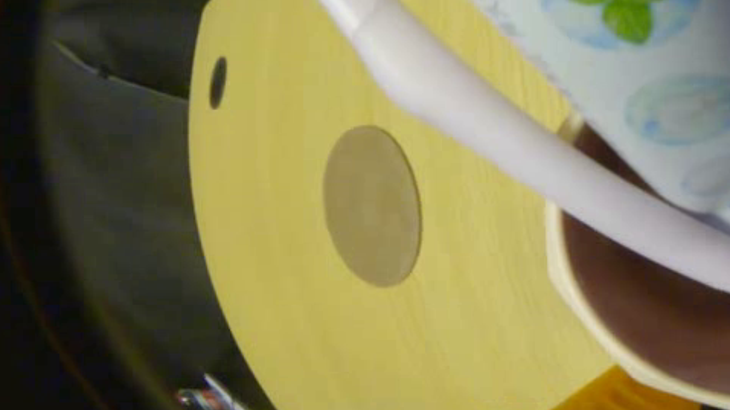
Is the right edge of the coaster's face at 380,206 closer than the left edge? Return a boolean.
true
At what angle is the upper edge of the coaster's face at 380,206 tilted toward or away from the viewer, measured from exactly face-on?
0 degrees
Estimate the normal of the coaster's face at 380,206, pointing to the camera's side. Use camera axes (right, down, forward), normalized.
(-0.79, 0.00, -0.61)
